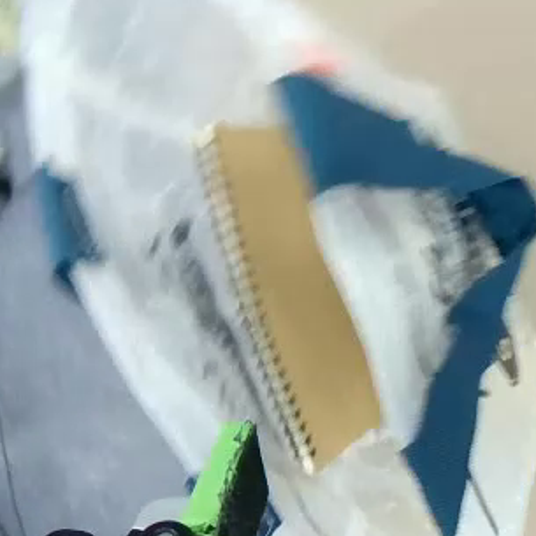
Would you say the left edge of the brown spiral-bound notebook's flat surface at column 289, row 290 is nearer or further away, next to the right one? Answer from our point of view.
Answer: nearer
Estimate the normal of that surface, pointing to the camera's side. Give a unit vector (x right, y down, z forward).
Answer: (0.69, -0.21, -0.69)
